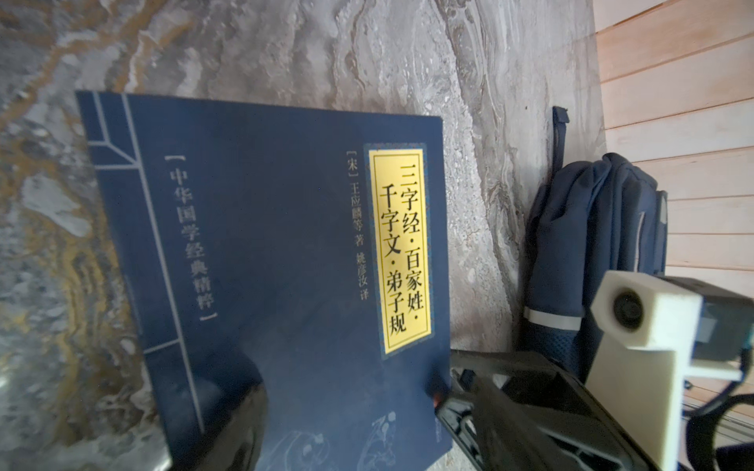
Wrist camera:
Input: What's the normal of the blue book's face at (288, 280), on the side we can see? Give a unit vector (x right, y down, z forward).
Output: [0.58, 0.08, -0.81]
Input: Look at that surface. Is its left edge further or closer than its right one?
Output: Closer.
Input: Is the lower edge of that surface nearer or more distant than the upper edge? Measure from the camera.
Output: More distant.
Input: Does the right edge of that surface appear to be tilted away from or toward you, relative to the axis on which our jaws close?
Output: Away.
